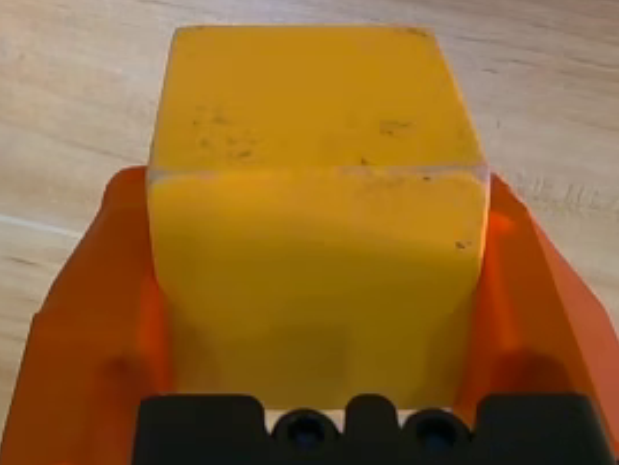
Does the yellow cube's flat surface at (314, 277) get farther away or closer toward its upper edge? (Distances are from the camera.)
closer
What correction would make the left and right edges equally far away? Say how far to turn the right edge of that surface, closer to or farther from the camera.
turn it 4 degrees closer to the camera
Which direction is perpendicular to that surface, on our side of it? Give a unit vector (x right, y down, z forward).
[0.05, 0.57, -0.82]
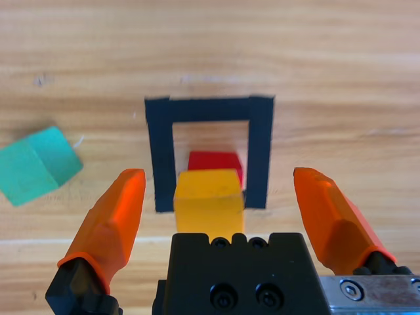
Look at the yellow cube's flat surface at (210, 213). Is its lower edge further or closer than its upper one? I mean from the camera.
further
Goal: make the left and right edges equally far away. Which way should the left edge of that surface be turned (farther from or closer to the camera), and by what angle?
turn it 1 degree closer to the camera
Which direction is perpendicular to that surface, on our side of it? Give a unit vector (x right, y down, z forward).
[-0.02, 0.30, -0.95]
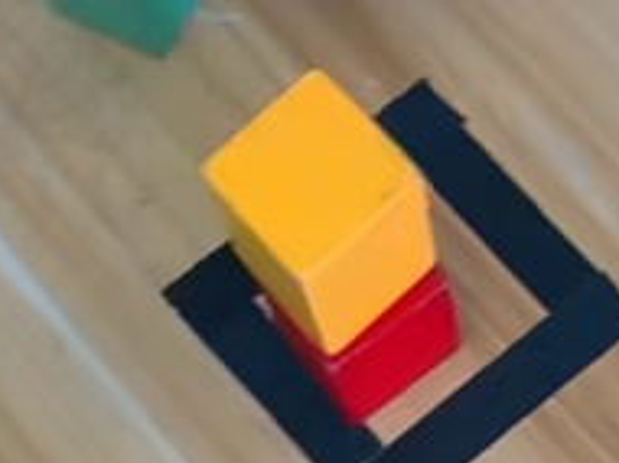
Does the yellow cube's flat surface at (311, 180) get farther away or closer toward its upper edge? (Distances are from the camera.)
farther away
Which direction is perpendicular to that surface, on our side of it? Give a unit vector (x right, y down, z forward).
[-0.20, -0.48, -0.85]
